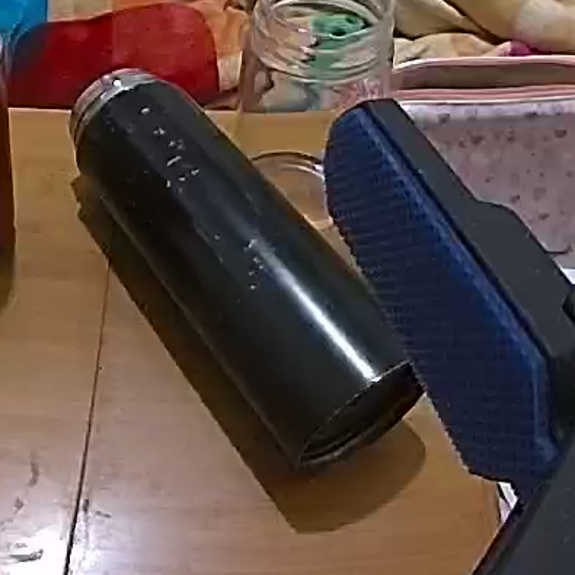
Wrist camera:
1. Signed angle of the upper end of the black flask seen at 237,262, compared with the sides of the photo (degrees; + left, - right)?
38
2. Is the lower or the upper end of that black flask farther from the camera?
Upper.
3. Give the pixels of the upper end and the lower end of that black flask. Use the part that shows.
95,82 and 376,438
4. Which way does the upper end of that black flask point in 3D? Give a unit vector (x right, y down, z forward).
[-0.56, -0.68, 0.46]
